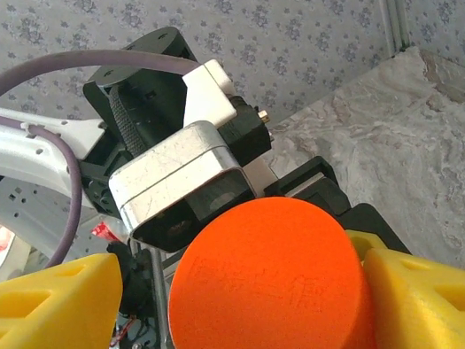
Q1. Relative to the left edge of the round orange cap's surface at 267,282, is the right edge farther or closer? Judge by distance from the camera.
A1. Closer.

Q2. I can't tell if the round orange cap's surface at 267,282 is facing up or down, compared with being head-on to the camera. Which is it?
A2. Up.

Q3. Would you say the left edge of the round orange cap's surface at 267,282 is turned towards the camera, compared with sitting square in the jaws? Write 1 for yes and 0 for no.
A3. 0

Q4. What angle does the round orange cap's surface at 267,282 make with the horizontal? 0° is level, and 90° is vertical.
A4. 11°.

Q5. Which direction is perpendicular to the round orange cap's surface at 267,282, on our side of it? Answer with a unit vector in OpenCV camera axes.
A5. x=-0.30, y=-0.56, z=-0.77

